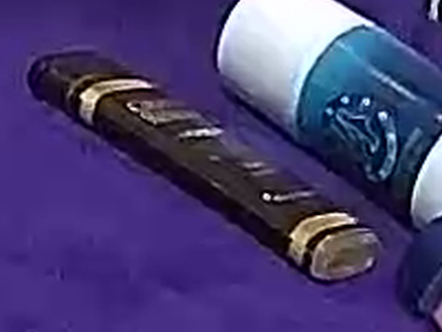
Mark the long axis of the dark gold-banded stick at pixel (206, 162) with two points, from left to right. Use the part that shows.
(35, 58) and (370, 277)

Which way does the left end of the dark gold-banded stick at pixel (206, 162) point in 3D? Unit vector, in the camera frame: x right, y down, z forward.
[-0.75, -0.48, 0.45]

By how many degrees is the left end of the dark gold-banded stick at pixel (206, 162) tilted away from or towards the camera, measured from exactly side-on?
away by 28 degrees

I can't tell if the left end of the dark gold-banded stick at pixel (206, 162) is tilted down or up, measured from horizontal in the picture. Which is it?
up

